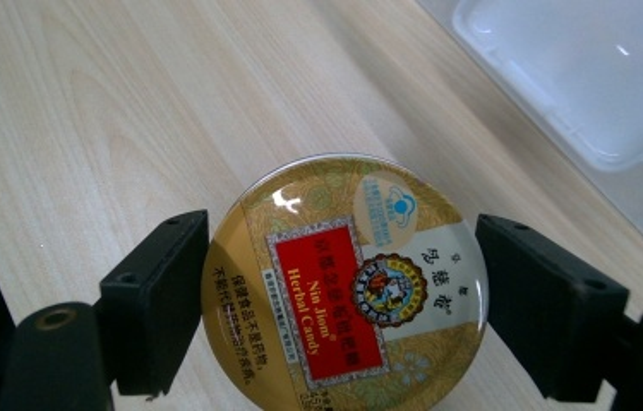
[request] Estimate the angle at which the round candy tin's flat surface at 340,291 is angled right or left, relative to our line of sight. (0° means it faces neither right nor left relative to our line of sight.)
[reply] 4 degrees right
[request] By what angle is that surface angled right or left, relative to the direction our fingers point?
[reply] 2 degrees left
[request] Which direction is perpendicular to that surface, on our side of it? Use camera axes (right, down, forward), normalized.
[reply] [0.03, -0.04, -1.00]
